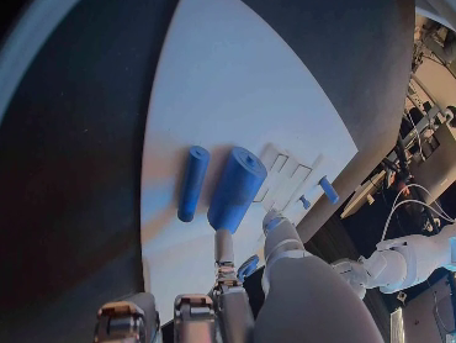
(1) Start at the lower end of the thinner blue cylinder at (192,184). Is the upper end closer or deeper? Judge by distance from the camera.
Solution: Closer
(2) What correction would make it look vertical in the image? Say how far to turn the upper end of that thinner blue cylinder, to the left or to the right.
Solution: Turn it 12 degrees left
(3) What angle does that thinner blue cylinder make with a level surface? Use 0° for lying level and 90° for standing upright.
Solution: 0 degrees
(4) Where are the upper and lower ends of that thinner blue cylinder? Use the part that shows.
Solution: (201,147) and (185,222)
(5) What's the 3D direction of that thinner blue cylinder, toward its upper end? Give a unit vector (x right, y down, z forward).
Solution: x=0.36, y=-0.80, z=-0.49
